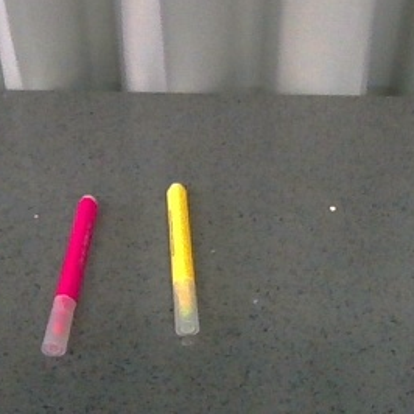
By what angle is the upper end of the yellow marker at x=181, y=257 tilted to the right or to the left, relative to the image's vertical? 4° to the left
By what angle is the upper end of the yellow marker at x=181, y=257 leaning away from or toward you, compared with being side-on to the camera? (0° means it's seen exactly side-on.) 40° away from me
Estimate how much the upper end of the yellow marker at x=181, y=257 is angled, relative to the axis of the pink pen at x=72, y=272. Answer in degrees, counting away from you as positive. 0
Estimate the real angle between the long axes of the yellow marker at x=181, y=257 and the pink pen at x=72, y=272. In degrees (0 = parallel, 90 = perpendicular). 6°
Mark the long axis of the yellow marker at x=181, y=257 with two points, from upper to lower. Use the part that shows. x=177, y=184 and x=186, y=335
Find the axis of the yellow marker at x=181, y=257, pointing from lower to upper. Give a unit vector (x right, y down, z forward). (-0.08, -0.72, 0.69)
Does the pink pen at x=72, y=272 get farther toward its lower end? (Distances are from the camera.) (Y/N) N
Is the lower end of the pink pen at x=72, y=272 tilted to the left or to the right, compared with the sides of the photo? To the left
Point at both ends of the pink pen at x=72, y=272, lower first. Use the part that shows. x=51, y=356 and x=91, y=195
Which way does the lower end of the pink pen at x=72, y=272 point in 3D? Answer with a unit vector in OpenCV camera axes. (-0.02, 0.71, -0.70)
